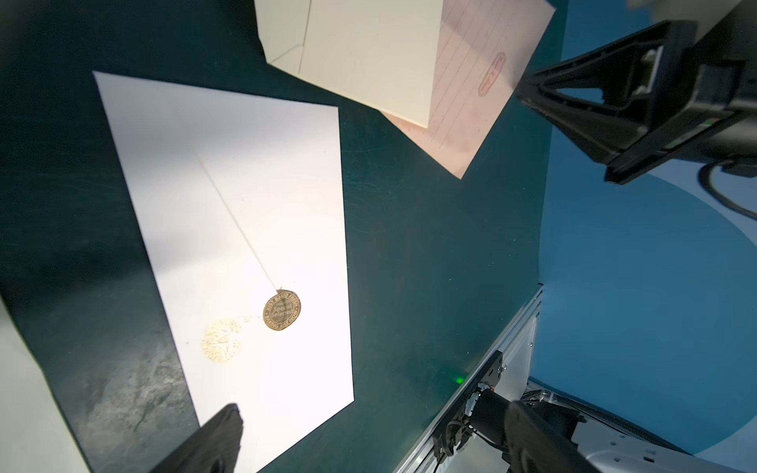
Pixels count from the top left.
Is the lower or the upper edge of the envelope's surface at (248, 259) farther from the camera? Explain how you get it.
Normal (right, down, forward): [0.68, 0.19, -0.71]
Result: Lower

